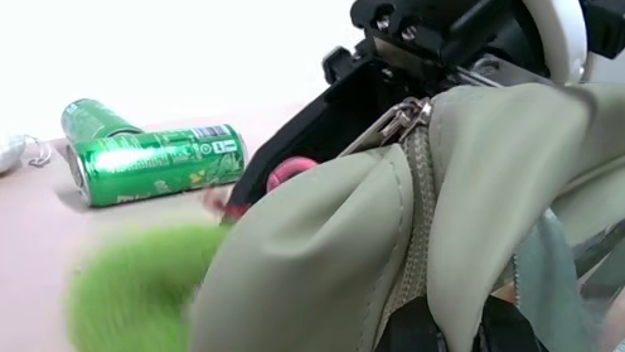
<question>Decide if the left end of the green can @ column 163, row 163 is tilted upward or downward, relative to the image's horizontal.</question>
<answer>Downward.</answer>
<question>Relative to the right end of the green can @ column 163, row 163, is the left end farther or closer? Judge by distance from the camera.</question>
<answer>Closer.</answer>
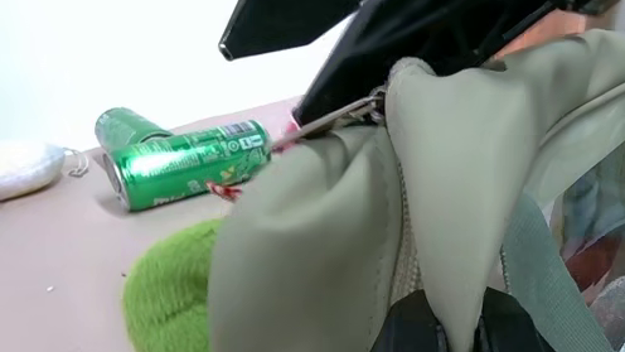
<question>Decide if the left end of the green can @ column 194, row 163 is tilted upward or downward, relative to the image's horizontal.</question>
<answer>Downward.</answer>
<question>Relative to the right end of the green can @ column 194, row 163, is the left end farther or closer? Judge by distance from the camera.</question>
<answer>Closer.</answer>
